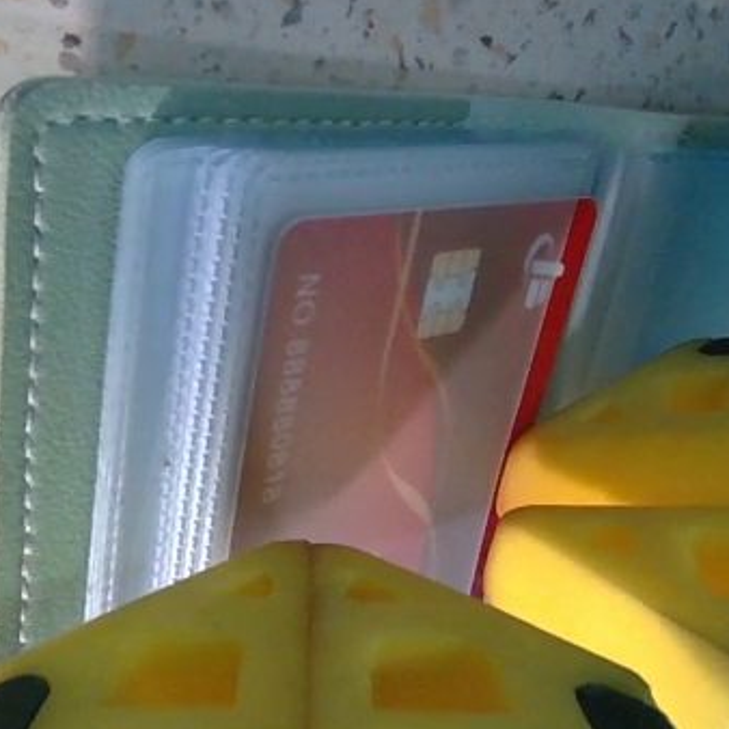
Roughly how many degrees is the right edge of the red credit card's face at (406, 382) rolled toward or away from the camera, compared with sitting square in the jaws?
37 deg away.
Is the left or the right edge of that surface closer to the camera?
Left.
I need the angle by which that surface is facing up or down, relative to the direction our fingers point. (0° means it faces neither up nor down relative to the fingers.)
0 deg.
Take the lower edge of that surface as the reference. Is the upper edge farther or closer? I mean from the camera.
Closer.
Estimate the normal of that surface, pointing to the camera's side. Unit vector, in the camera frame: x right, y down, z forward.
[0.64, 0.43, -0.63]
